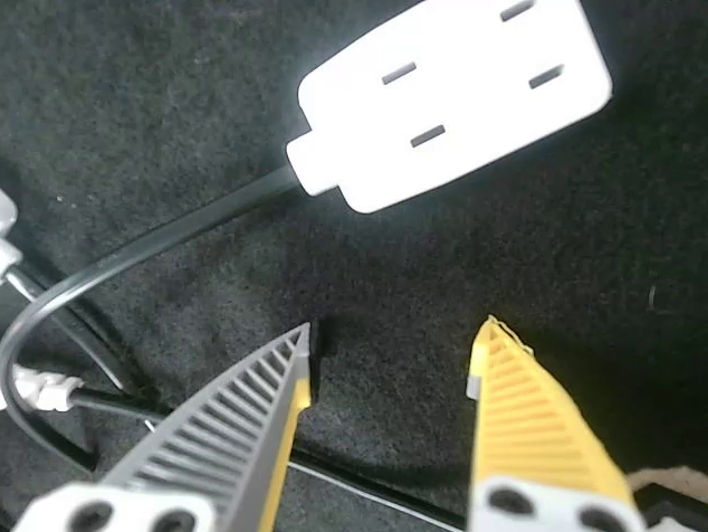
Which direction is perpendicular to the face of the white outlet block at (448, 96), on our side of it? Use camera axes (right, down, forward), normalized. (-0.10, 0.26, -0.96)
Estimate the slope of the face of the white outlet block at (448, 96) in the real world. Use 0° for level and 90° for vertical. 2 degrees
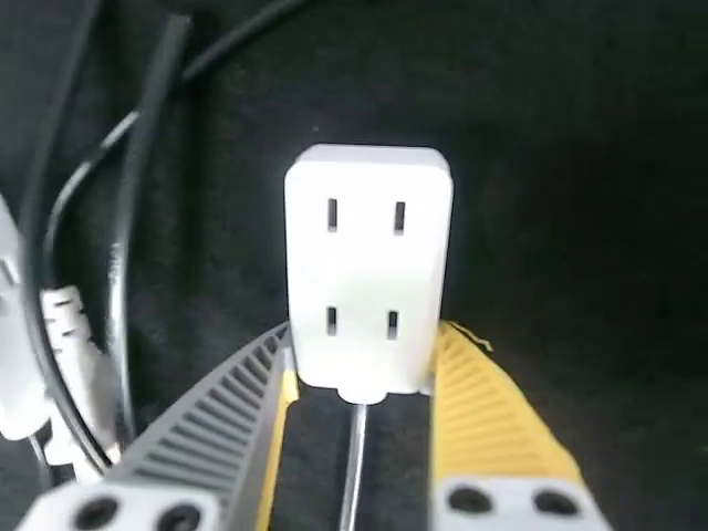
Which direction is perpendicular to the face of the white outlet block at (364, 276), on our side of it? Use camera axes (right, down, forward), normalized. (-0.10, 0.46, -0.88)
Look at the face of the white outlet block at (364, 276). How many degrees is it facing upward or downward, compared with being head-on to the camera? downward by 29 degrees
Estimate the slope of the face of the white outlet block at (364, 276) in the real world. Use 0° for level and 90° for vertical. 5 degrees
